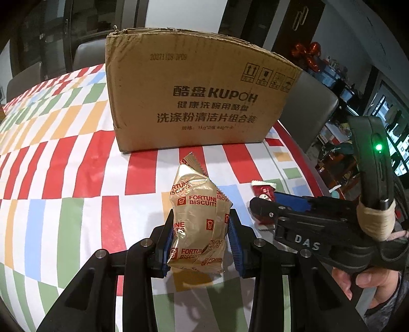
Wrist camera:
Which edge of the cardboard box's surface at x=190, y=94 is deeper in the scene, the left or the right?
Right

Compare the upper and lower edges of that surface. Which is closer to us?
Upper

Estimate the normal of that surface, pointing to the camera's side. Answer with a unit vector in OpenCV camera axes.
[0.28, 0.80, -0.54]

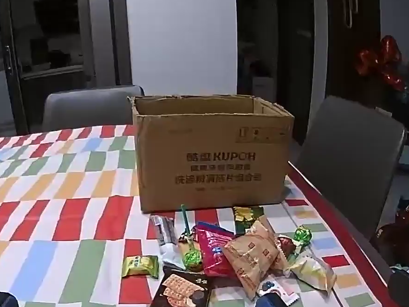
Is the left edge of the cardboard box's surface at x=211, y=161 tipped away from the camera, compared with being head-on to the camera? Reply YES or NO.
NO

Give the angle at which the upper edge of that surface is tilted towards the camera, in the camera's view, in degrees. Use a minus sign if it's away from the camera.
25

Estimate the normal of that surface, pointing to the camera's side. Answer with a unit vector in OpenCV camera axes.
[0.22, 0.38, -0.90]

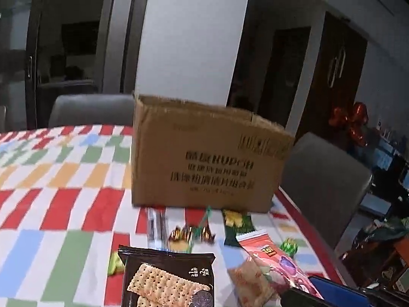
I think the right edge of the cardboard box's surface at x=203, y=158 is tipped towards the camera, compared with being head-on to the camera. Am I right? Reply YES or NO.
NO

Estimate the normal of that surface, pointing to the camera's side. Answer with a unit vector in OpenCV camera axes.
[0.24, 0.36, -0.90]

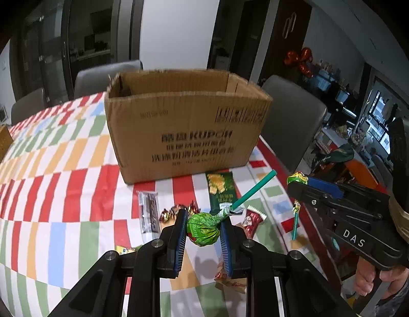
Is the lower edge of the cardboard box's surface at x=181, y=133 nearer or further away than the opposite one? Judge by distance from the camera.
Further away

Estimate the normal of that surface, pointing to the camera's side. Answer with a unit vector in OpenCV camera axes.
[0.31, 0.70, -0.65]

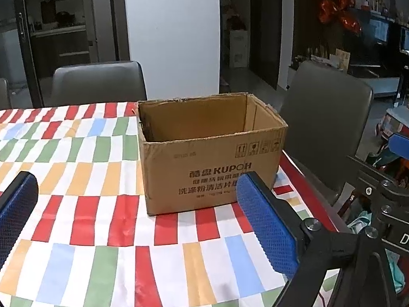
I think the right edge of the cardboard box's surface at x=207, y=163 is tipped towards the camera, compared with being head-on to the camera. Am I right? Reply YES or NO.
NO

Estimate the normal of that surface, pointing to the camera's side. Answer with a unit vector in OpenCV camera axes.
[0.27, 0.58, -0.77]

